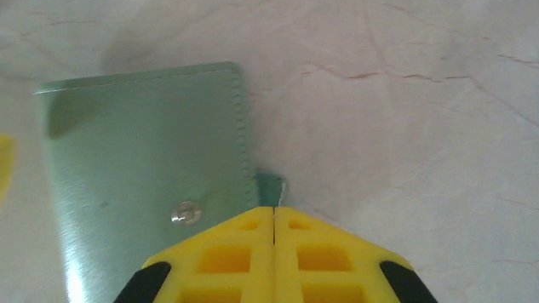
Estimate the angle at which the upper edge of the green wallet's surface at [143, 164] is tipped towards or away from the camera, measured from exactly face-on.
12° towards the camera

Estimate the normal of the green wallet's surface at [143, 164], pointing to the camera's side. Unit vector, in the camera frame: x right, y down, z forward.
x=0.07, y=0.18, z=-0.98

